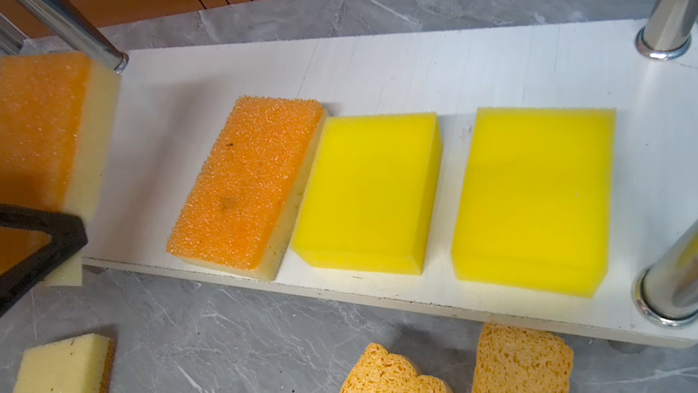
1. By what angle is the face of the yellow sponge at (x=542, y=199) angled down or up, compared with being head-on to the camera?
33 degrees up
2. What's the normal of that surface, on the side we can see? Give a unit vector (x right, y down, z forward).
x=-0.37, y=-0.54, z=-0.76
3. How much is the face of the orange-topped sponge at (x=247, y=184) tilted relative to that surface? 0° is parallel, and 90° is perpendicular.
1 degree
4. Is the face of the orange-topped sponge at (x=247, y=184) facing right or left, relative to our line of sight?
left
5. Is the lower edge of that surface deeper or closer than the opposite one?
closer
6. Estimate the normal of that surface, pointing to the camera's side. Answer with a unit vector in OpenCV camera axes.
x=-0.37, y=-0.55, z=-0.75
